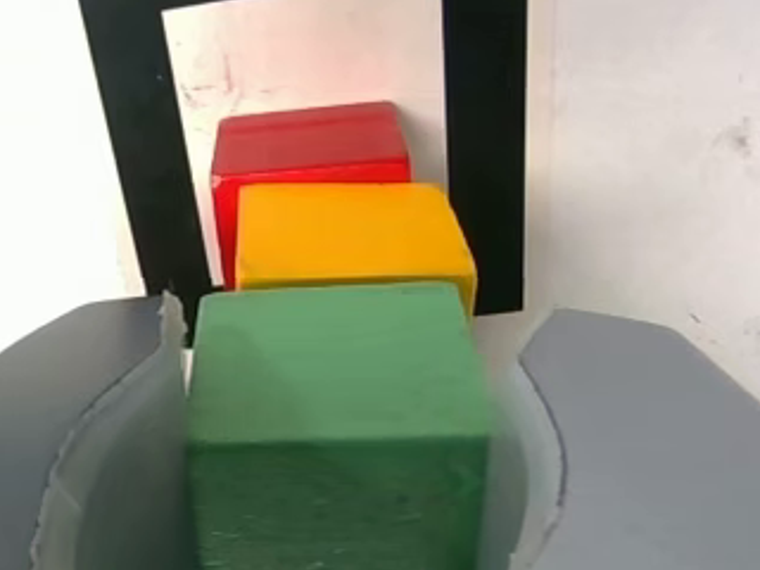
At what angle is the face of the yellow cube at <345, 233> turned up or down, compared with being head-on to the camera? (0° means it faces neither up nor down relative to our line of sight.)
63° up
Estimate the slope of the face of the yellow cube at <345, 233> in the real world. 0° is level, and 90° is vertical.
88°
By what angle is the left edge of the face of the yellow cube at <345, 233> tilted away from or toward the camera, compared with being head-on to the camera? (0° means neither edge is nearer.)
1° toward
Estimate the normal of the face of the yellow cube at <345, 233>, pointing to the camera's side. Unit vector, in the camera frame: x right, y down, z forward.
[0.03, -0.87, -0.49]
